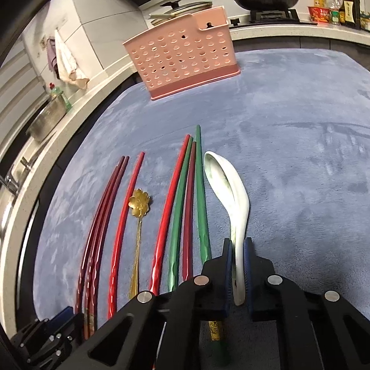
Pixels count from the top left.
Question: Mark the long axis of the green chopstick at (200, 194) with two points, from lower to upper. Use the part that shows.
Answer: (206, 262) and (198, 125)

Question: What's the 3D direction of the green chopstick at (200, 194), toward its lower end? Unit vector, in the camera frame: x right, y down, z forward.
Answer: (0.00, 0.78, -0.62)

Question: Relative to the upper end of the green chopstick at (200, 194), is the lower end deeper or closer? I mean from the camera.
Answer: closer

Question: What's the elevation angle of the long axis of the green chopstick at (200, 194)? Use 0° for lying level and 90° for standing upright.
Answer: 1 degree

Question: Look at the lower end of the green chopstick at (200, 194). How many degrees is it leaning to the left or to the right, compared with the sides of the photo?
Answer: right by 4 degrees

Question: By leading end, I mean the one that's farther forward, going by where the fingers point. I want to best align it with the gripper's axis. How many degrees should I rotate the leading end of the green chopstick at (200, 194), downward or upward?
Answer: turn it down by 42 degrees

